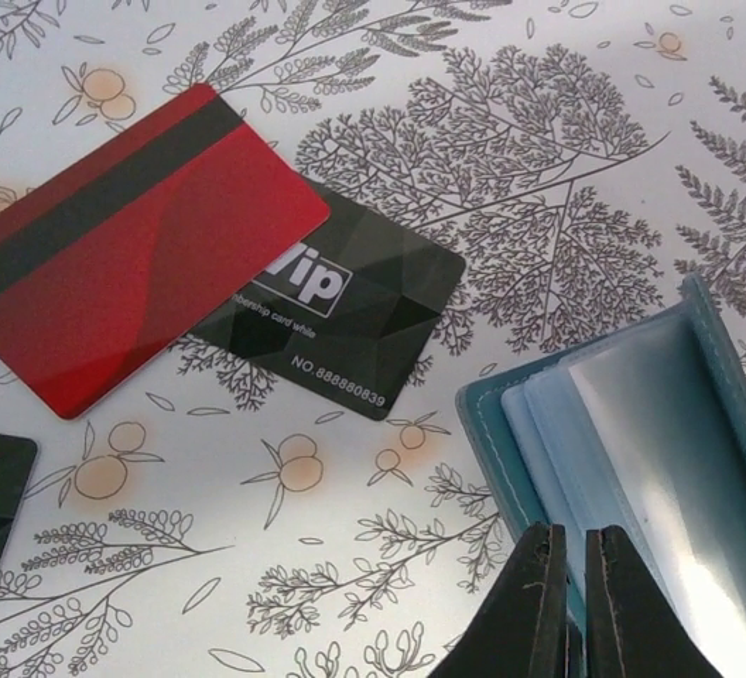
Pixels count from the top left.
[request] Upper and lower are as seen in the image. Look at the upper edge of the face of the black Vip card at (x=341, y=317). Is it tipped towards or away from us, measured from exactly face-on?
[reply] Away
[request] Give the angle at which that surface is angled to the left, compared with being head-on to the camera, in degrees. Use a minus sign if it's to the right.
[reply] 8
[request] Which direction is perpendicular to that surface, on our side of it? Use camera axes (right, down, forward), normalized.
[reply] (-0.08, -0.17, -0.98)
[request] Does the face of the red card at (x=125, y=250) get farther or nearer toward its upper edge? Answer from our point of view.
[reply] Farther
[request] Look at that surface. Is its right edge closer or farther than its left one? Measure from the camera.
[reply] Closer
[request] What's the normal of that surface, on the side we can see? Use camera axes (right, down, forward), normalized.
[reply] (-0.08, -0.17, -0.98)
